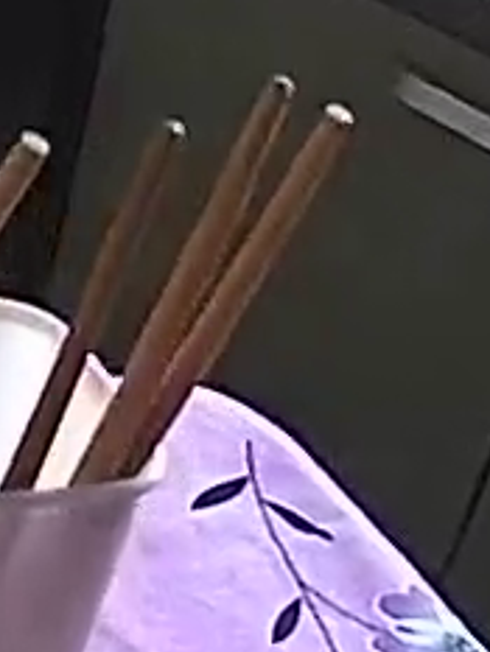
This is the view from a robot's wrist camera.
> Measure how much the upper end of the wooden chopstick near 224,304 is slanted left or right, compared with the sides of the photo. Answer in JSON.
{"direction": "right", "degrees": 33}
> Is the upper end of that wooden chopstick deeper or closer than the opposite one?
Closer
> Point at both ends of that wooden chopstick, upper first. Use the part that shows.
349,109 and 93,496
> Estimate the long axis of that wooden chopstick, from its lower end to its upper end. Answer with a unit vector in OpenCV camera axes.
[0.51, -0.72, -0.47]
